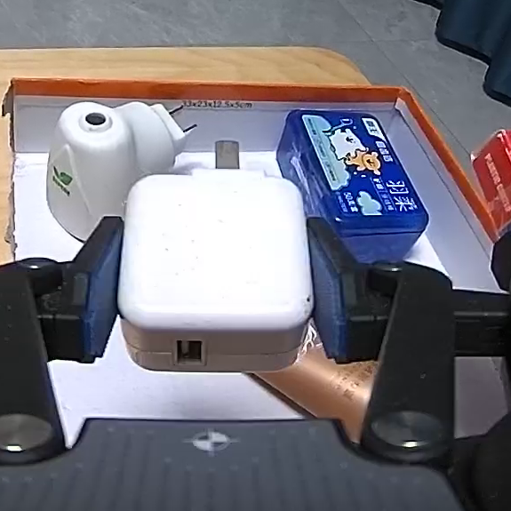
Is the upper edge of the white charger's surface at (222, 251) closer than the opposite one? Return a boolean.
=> False
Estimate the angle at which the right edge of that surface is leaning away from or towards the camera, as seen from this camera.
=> 0°.
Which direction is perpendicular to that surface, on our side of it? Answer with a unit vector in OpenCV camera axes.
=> x=0.04, y=-0.57, z=-0.82
